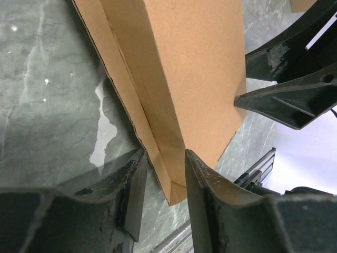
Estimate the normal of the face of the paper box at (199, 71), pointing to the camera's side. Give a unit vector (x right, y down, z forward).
[0.78, 0.16, -0.60]
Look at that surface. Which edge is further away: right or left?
The right edge.
